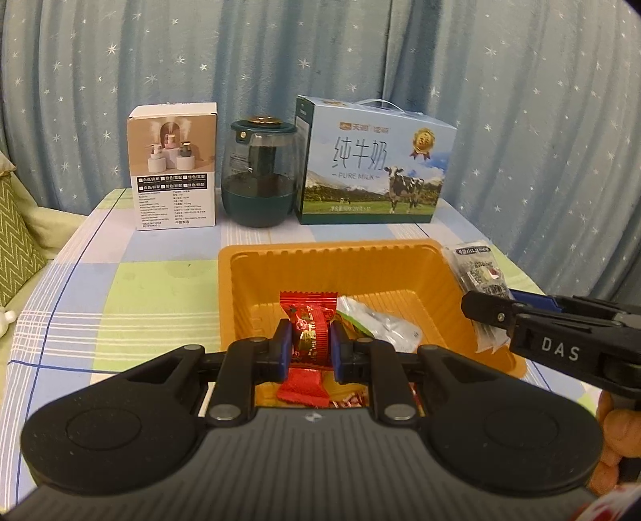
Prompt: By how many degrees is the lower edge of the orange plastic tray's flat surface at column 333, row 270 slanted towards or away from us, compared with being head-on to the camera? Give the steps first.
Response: Normal (right, down, forward): (0.28, 0.45, -0.85)
Result: 30 degrees away from us

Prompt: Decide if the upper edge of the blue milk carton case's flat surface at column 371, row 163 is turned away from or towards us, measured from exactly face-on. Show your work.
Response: Normal (right, down, forward): (0.27, 0.57, -0.78)
Result: towards us

